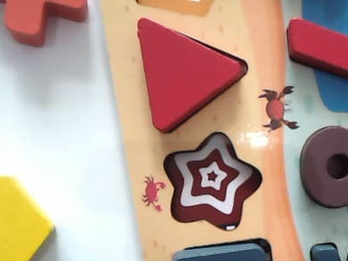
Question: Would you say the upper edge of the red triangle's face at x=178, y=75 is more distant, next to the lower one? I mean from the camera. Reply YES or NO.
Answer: YES

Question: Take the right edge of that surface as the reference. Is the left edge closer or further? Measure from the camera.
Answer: Further

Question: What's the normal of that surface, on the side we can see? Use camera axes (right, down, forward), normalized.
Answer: [-0.21, -0.07, -0.98]

